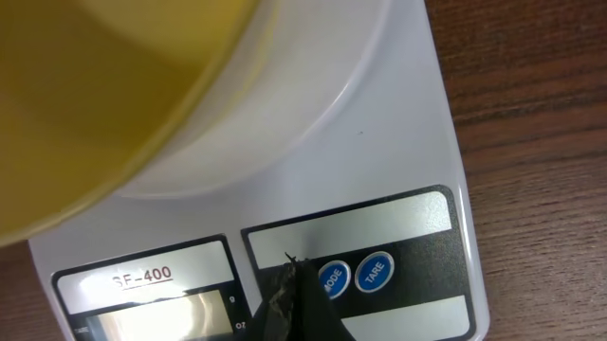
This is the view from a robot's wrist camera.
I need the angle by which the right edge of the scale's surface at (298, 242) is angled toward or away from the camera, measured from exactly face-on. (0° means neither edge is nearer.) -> Toward by 5 degrees.
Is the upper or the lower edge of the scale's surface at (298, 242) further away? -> Lower.
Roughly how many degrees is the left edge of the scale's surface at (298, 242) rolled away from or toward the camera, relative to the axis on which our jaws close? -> Away by 4 degrees.
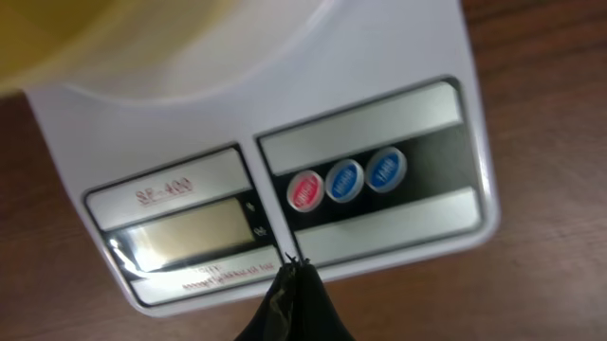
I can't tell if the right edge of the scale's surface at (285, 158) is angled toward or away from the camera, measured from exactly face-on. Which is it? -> Toward.
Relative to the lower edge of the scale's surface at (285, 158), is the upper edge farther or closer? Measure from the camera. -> Closer.
